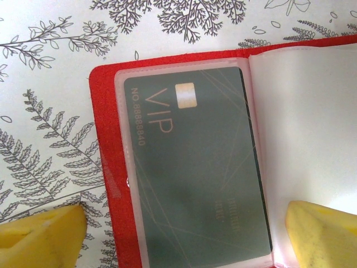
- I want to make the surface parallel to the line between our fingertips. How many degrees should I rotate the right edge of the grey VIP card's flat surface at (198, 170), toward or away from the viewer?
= turn it 6 degrees toward the viewer
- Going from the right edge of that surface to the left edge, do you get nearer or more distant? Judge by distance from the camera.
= nearer
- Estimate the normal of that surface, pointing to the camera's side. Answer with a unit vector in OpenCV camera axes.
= [0.08, -0.07, -0.99]
